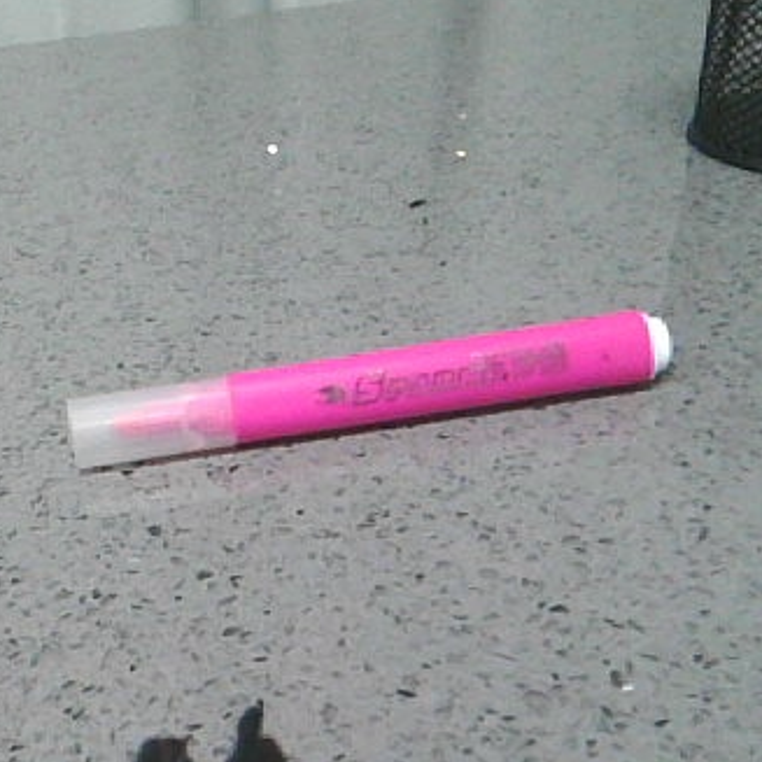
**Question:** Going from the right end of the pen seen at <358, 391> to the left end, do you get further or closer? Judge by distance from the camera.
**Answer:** closer

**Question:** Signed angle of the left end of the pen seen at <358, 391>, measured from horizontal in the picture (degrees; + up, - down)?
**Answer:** -10

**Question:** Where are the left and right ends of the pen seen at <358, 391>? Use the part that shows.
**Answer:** <71, 440> and <670, 338>

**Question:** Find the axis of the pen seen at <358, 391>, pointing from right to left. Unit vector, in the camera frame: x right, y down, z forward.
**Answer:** (-0.97, 0.16, -0.20)

